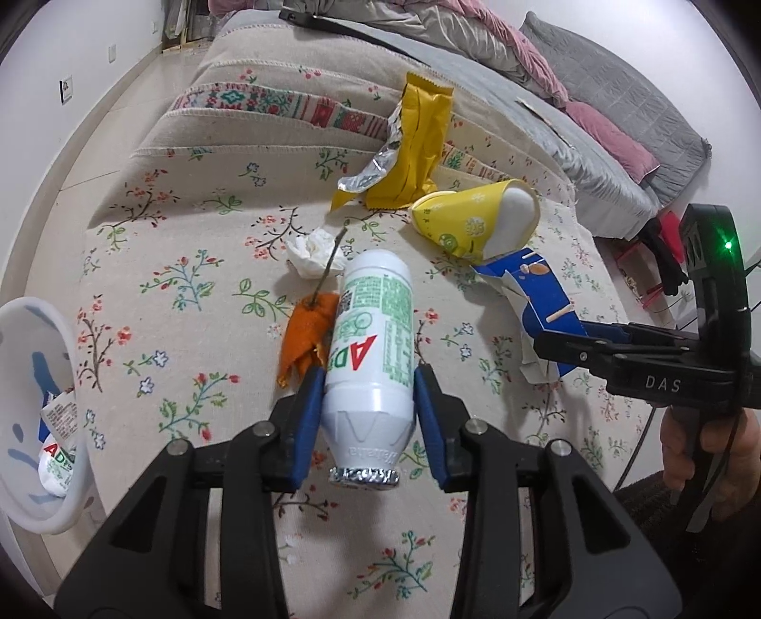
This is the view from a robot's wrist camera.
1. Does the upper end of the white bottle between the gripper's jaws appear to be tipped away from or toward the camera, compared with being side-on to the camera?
away
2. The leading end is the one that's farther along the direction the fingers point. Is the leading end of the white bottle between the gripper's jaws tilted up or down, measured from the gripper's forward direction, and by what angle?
up by 37 degrees
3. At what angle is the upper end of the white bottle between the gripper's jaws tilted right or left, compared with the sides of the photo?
right by 3 degrees
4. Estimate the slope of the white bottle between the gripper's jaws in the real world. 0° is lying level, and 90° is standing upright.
6 degrees
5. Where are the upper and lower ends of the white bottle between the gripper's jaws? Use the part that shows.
378,249 and 363,488
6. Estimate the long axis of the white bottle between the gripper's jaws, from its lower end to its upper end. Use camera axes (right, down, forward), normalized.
[0.04, -0.81, 0.59]
